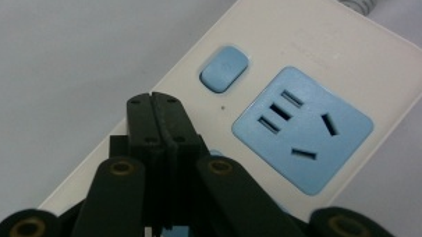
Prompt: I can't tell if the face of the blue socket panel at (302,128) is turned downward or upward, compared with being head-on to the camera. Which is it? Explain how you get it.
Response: Normal (right, down, forward): [0.09, -0.24, -0.97]
Result: Up.

